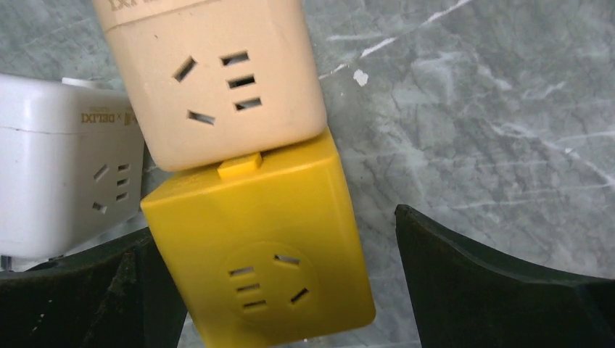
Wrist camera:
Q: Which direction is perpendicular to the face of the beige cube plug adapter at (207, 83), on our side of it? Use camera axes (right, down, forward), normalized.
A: [0.00, 0.28, -0.96]
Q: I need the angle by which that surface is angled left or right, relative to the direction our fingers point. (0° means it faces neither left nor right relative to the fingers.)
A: right by 2°
